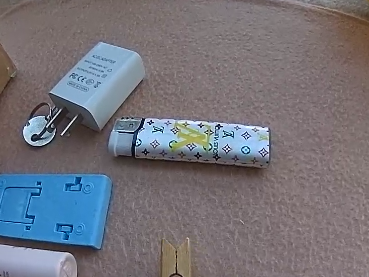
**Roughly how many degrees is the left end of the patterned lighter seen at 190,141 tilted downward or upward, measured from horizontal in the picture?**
4° up

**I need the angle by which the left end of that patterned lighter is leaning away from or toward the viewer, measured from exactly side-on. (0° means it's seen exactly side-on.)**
7° away

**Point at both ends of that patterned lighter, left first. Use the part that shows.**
109,137 and 270,148

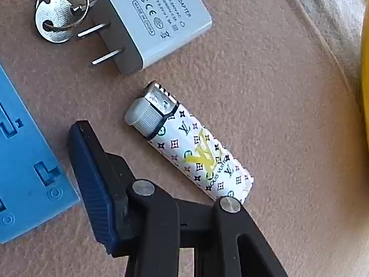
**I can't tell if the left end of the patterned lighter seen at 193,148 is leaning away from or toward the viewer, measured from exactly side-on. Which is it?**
toward

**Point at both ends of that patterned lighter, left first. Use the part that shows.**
136,97 and 246,200

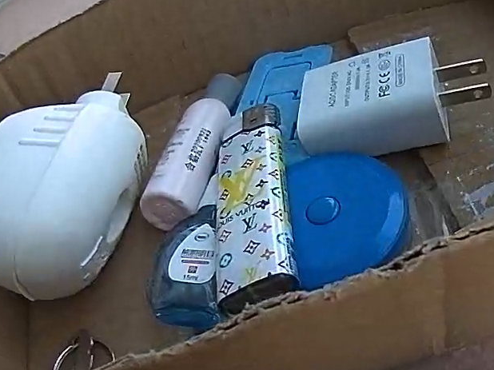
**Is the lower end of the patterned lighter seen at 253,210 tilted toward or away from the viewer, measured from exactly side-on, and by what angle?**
49° toward

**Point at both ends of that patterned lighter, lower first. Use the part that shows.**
256,314 and 256,106

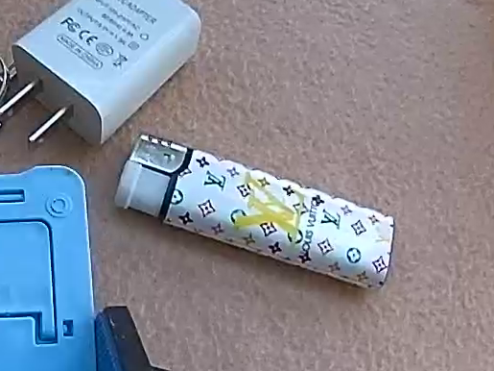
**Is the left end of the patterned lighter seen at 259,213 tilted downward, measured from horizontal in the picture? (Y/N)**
N

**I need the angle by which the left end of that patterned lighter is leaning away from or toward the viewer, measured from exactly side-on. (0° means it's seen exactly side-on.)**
9° toward

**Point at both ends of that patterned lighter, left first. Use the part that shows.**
124,164 and 392,262

